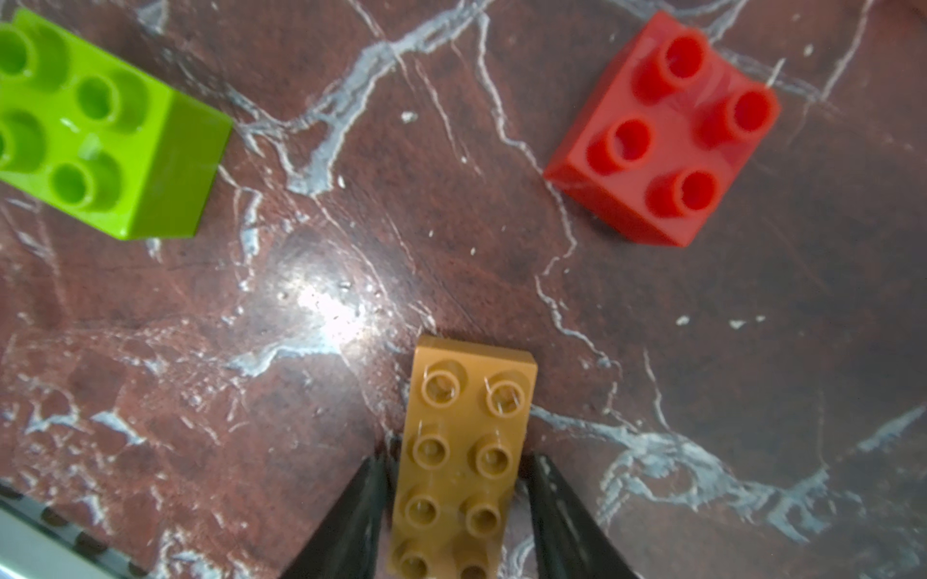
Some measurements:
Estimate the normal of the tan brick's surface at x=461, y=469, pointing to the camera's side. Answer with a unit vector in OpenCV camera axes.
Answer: [0.05, 0.14, -0.99]
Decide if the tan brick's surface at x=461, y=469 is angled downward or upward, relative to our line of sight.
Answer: downward
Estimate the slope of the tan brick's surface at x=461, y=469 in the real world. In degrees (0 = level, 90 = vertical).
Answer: 2°
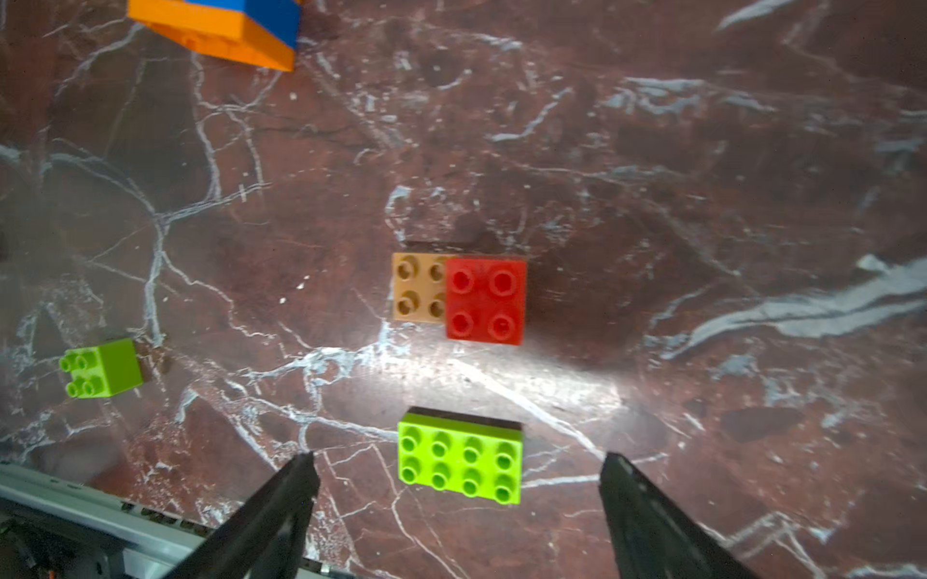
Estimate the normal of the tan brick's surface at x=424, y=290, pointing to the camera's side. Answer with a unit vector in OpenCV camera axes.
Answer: [-0.27, 0.14, -0.95]
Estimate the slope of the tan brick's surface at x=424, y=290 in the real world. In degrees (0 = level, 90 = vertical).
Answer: 4°
